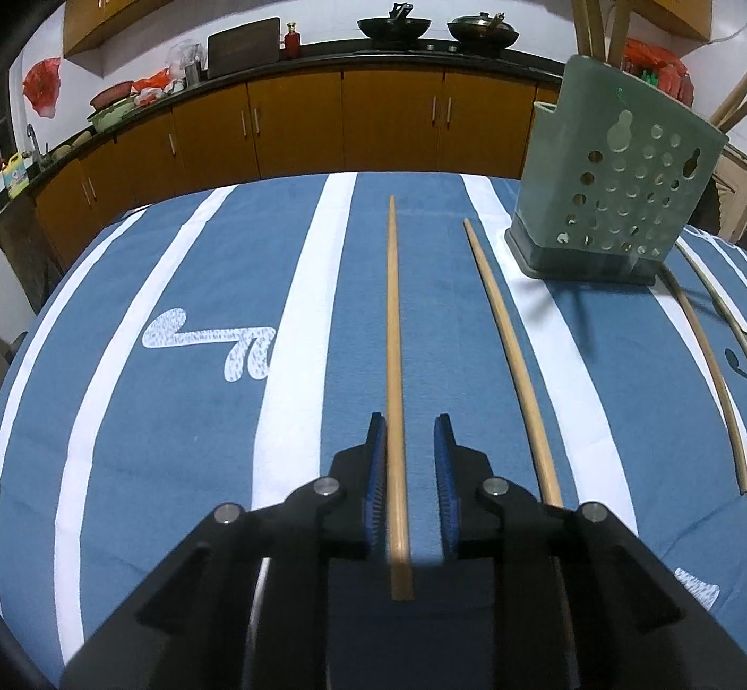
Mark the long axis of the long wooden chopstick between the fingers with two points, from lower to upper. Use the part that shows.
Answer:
401,600 and 392,196
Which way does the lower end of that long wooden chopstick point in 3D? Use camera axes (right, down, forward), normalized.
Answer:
[-0.03, 0.77, -0.64]
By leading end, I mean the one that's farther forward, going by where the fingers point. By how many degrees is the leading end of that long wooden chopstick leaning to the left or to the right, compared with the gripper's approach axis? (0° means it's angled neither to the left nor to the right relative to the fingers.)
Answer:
3 deg left
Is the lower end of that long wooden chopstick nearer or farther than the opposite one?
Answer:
nearer
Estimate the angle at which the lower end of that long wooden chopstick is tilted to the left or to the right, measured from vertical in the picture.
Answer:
1 deg right
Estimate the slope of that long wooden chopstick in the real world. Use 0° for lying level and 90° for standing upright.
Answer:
1 deg
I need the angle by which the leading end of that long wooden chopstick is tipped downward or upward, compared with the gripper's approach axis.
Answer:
35 deg up
